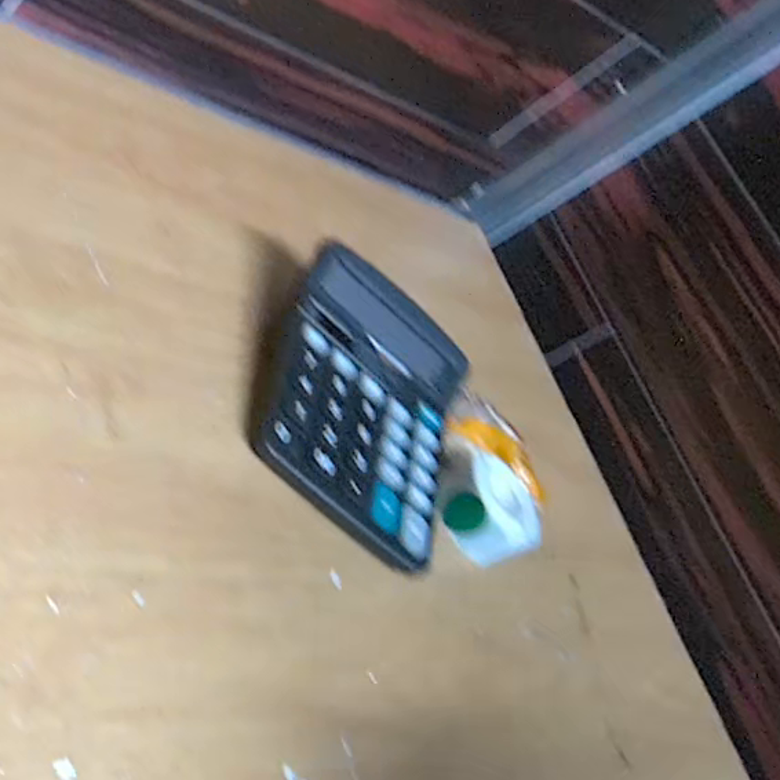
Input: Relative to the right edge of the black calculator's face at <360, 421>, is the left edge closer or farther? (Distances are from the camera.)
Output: Closer
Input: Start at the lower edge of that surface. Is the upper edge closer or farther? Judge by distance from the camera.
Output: Farther
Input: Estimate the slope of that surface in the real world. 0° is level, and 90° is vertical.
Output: 9 degrees
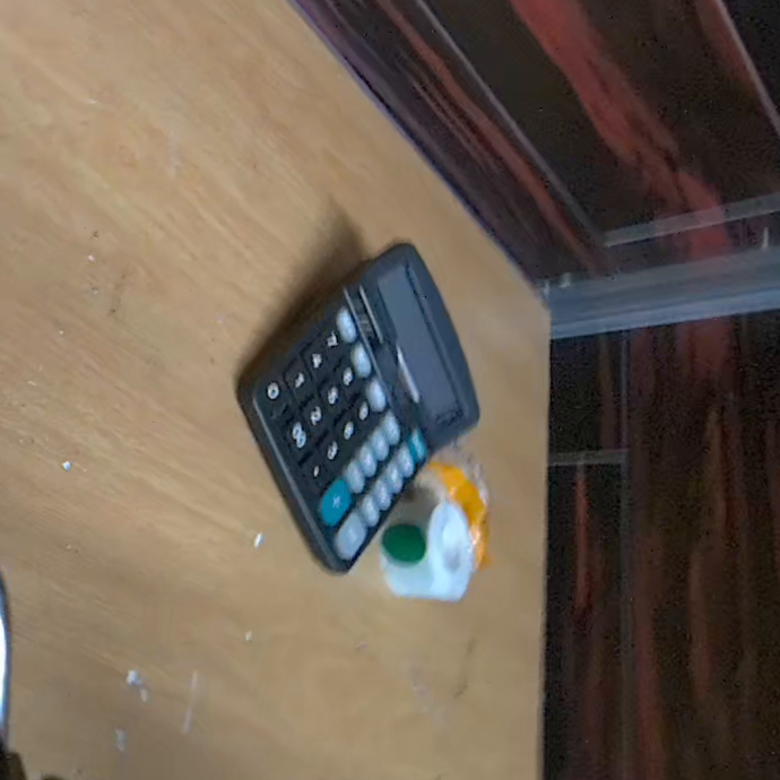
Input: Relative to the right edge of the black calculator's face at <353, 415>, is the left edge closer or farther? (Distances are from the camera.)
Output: Closer
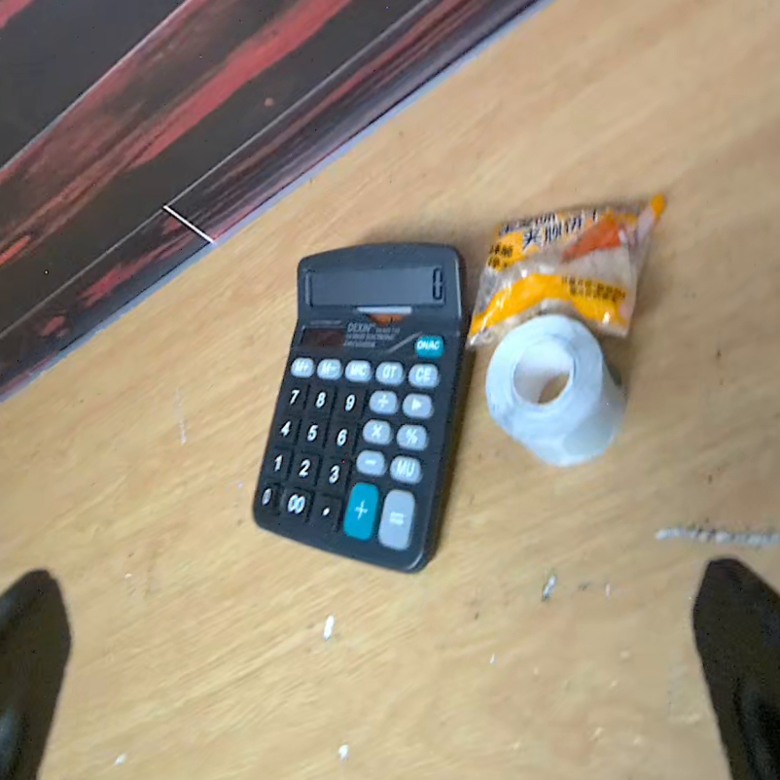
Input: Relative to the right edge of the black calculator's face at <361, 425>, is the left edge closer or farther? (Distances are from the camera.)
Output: Farther
